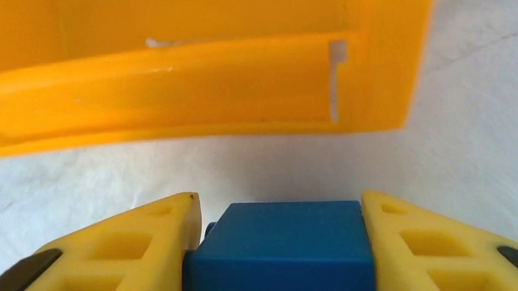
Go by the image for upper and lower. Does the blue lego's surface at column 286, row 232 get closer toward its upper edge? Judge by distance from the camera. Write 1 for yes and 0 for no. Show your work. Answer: Normal (right, down, forward): x=-0.06, y=-0.98, z=-0.17
Result: 0
